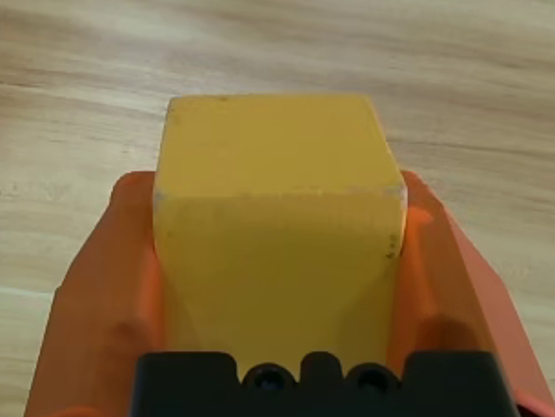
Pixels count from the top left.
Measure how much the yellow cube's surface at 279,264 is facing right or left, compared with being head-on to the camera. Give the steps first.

Normal (right, down, forward): [0.06, 0.50, -0.86]
Result: 4° right

